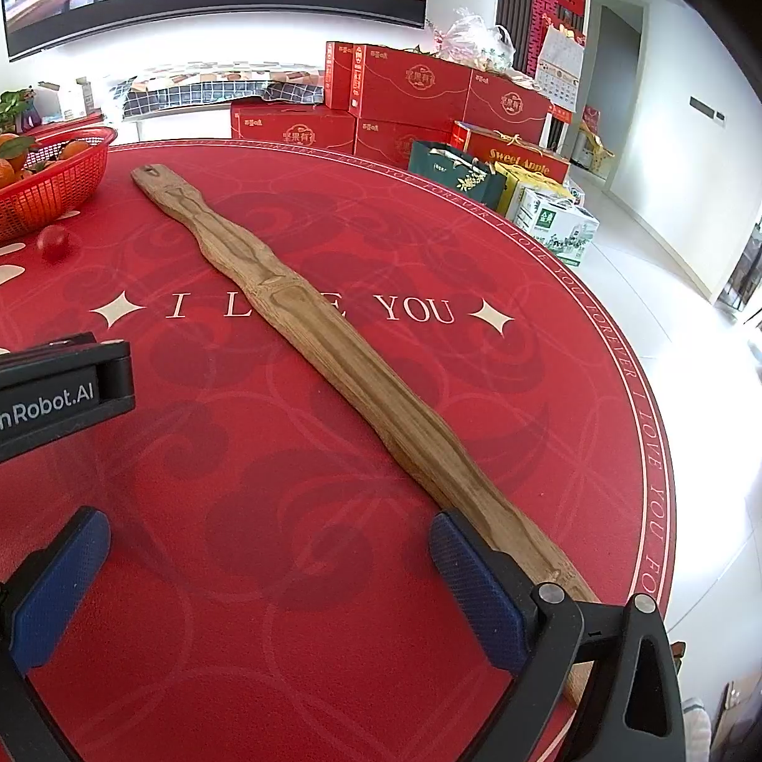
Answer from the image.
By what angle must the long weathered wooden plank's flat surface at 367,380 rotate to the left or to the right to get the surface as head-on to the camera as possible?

Turn it 13° left

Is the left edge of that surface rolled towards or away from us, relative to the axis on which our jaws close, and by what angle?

2° away

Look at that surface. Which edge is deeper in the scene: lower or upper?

Upper

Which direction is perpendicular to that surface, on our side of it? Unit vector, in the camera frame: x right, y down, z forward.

(0.21, -0.62, -0.76)

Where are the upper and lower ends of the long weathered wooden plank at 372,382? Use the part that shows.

132,170 and 578,620

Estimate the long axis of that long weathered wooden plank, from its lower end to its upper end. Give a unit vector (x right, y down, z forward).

(-0.67, -0.65, 0.35)

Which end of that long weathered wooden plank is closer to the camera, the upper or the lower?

Lower

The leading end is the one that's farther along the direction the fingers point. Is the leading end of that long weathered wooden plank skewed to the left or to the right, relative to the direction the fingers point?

Left

